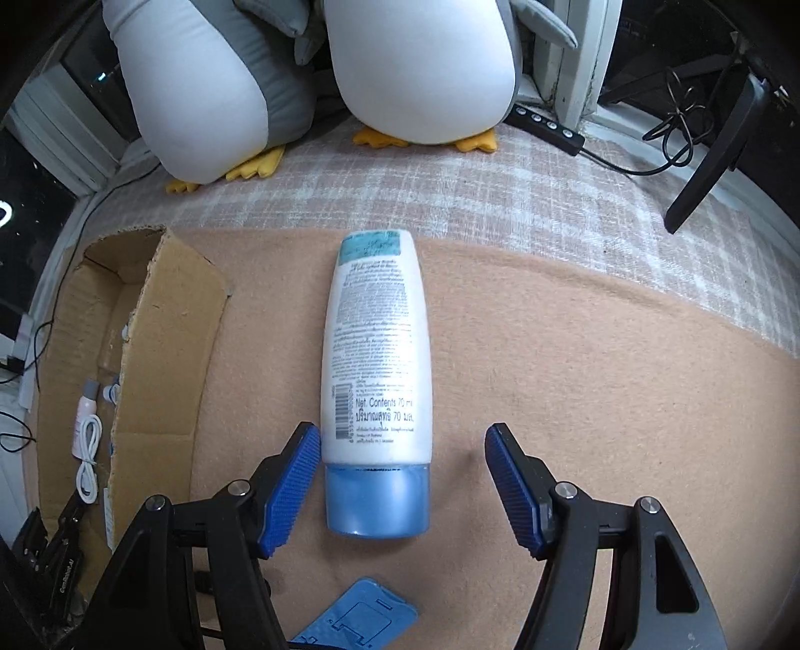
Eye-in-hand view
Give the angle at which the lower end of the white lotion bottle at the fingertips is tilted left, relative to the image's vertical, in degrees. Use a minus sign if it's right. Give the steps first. Ends: lower 376,538; upper 376,229
Result: 0
